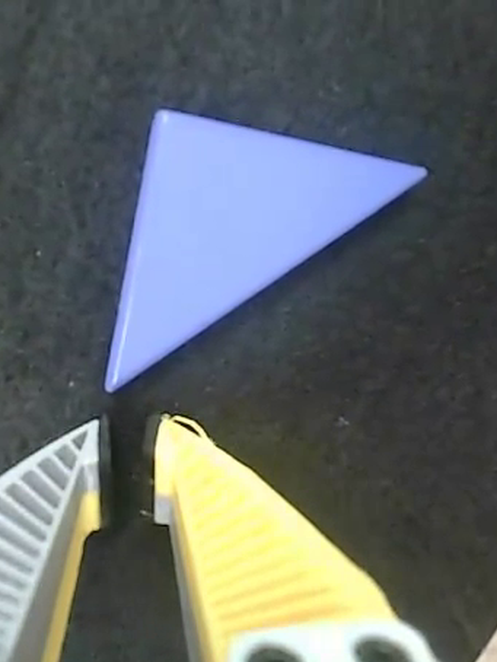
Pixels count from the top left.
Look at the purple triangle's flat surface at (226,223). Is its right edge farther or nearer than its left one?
farther
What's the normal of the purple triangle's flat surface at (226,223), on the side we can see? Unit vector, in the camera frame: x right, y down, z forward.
(0.20, 0.10, -0.97)
